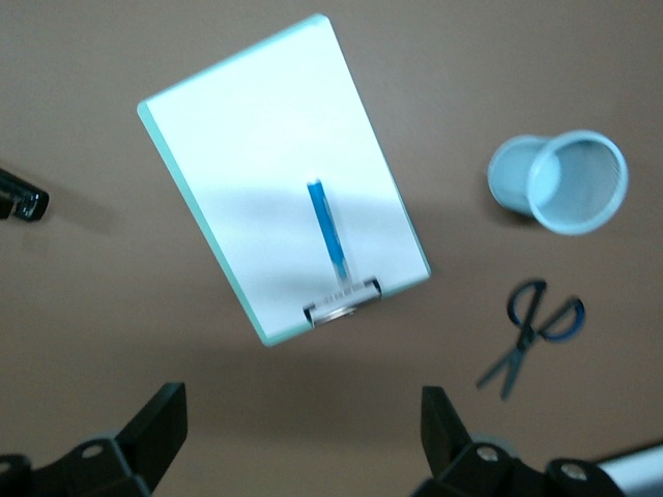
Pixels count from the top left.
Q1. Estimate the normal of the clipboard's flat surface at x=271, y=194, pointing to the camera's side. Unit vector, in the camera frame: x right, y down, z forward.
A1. (0.01, 0.23, -0.97)

